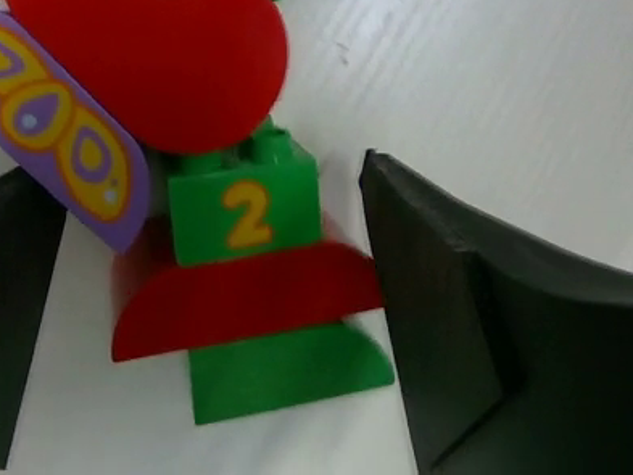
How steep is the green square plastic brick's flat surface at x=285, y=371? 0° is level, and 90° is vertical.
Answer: 2 deg
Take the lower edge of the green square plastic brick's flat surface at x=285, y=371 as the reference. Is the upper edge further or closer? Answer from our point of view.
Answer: closer
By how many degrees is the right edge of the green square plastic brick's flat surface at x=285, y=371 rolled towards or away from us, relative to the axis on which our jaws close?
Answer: 10 deg away
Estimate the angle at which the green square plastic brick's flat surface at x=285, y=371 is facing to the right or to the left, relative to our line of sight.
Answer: 17 deg right
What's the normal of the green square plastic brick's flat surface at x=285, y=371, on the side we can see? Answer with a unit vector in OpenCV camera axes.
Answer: x=0.29, y=0.39, z=-0.87
